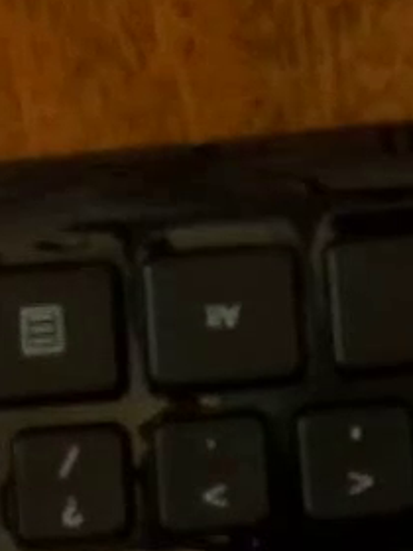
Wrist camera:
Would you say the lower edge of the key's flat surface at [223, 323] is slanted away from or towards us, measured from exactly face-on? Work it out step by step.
Normal (right, down, forward): x=-0.11, y=-0.19, z=-0.98
Result: Towards
